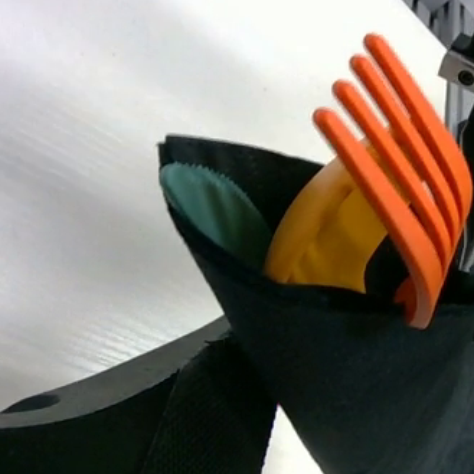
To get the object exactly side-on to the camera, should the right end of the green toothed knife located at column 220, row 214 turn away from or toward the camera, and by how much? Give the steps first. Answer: Ends: right column 270, row 261; left column 166, row 163
Axis, left to right (right, down, forward): [0.52, 0.51, 0.68]
Result: turn it toward the camera by 41 degrees
